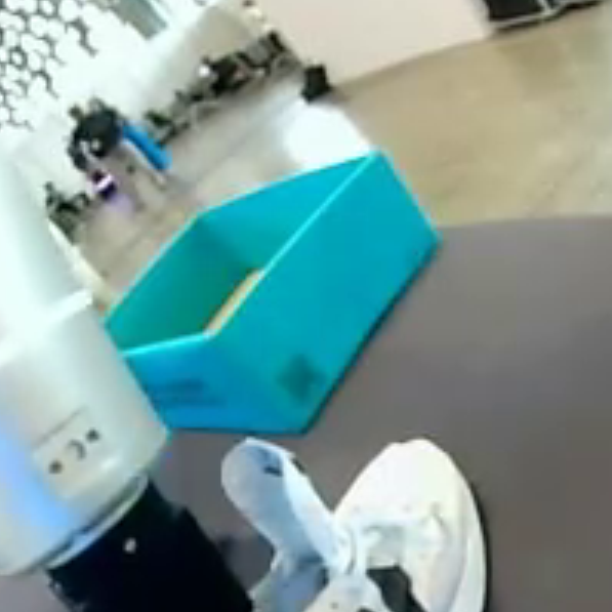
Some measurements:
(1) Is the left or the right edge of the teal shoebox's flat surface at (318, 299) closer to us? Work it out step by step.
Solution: Normal (right, down, forward): (0.64, -0.08, -0.77)
Result: The left edge.
